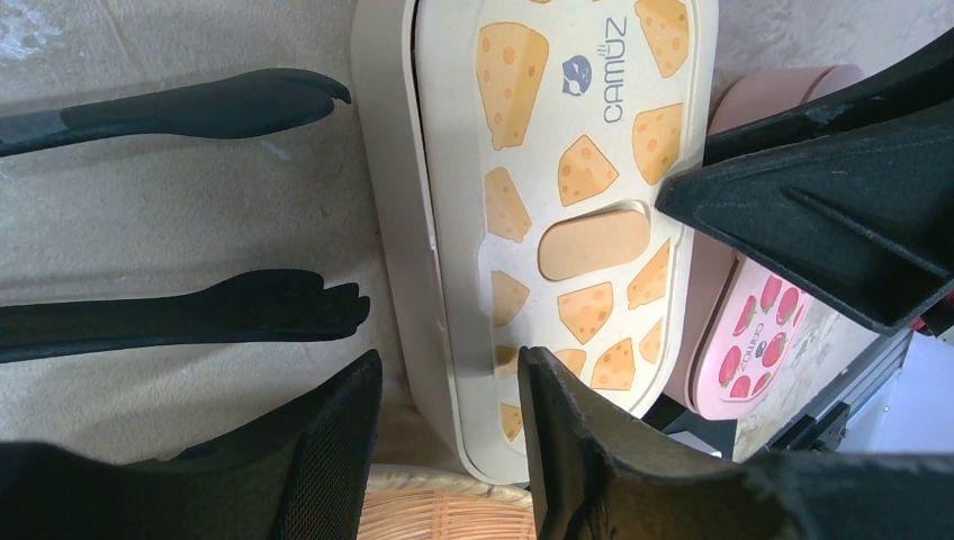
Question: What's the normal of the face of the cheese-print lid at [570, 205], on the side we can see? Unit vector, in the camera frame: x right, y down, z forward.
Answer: x=0.48, y=0.33, z=-0.81

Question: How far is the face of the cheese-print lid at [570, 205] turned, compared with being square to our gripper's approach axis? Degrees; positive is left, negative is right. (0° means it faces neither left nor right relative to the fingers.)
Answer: -31

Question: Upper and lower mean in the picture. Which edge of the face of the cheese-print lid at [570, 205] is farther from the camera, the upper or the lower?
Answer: lower

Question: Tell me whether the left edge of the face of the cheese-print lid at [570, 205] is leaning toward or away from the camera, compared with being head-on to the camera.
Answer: toward

